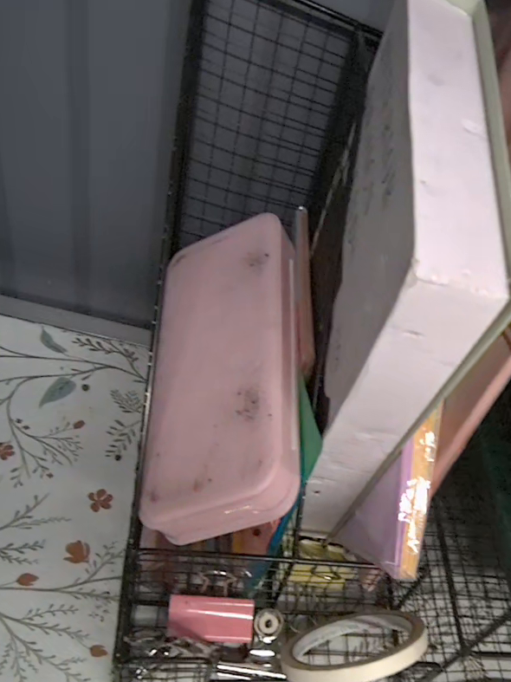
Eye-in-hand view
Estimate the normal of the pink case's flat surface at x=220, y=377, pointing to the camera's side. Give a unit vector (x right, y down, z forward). (-0.45, -0.61, -0.65)
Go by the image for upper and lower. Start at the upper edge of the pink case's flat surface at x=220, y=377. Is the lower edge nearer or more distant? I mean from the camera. nearer
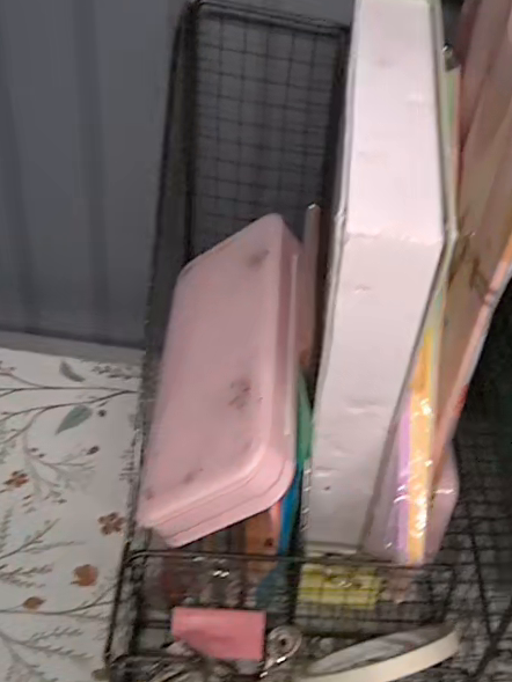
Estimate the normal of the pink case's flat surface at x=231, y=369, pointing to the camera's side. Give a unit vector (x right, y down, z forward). (-0.56, -0.63, -0.54)
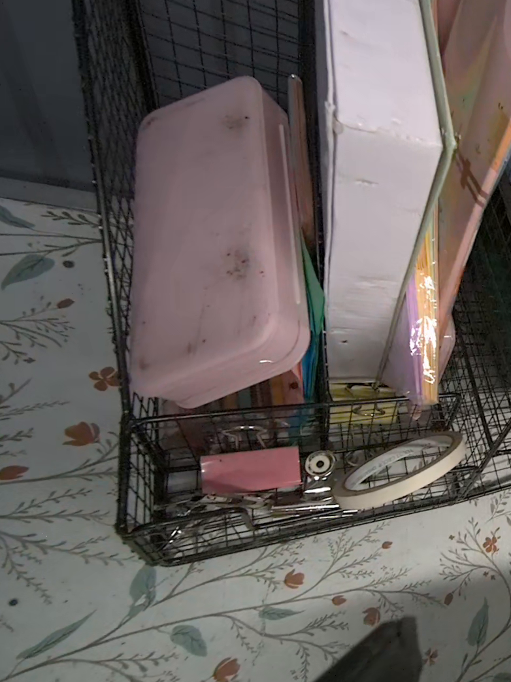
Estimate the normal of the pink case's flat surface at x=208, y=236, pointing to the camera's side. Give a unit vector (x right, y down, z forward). (-0.65, -0.38, -0.66)
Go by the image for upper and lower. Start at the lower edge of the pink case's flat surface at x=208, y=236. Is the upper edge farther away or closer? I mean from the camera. farther away
